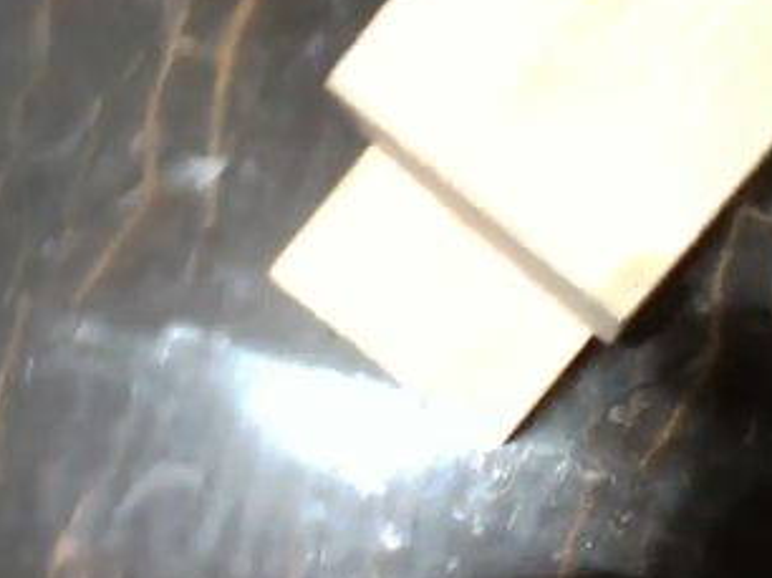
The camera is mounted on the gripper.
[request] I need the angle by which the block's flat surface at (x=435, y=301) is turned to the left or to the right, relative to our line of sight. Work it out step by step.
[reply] Normal (right, down, forward): x=-0.11, y=-0.10, z=-0.99
Result: 4° left.
